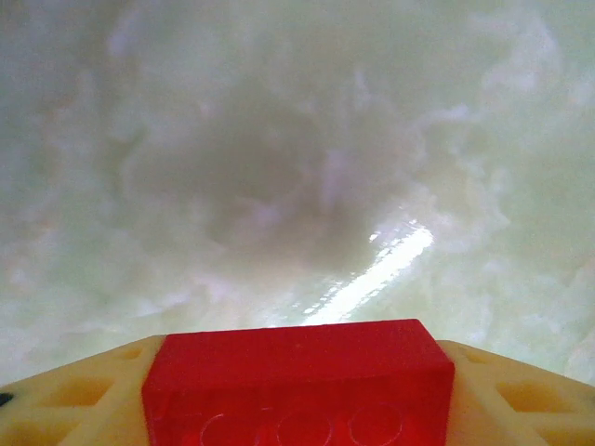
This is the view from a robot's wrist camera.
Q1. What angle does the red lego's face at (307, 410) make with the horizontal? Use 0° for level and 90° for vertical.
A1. 7 deg

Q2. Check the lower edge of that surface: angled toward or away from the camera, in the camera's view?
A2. Away

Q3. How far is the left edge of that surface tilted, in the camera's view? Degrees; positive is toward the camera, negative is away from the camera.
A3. 7

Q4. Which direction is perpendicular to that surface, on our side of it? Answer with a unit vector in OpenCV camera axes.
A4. [0.08, 0.10, -0.99]

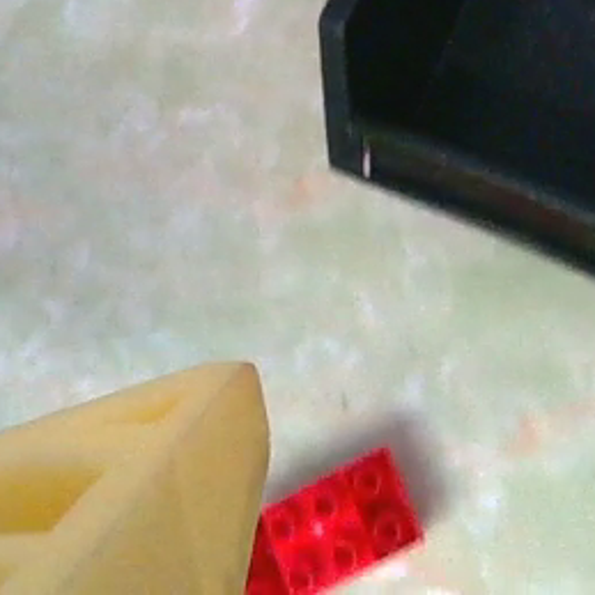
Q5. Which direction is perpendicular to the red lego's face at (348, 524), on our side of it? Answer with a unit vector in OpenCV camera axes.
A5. [-0.40, -0.09, -0.91]

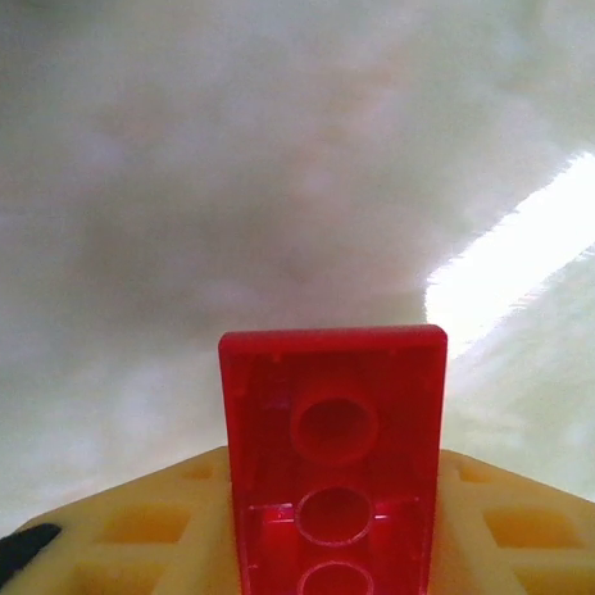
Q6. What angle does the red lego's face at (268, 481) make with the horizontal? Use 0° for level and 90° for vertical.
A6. 8 deg

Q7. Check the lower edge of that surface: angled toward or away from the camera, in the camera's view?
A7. Away

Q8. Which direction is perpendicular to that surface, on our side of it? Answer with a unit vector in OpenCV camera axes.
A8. [-0.04, 0.22, -0.97]

